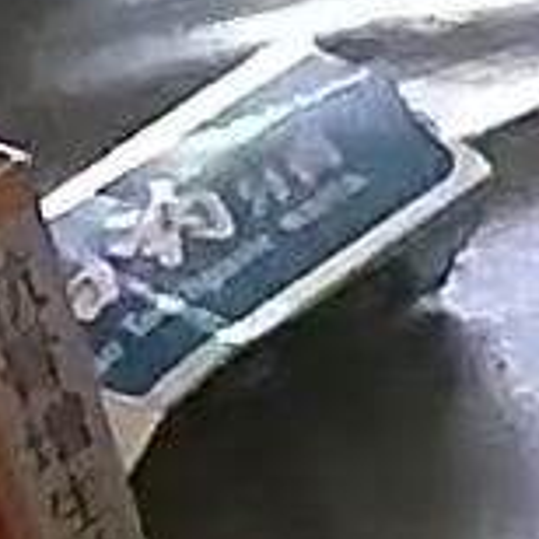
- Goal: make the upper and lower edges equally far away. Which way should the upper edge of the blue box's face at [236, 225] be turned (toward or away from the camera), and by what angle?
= turn it toward the camera by 46°
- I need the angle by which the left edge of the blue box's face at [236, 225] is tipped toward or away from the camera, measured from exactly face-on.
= away from the camera by 6°
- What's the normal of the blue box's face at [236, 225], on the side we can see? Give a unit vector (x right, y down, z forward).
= [-0.06, -0.70, -0.71]
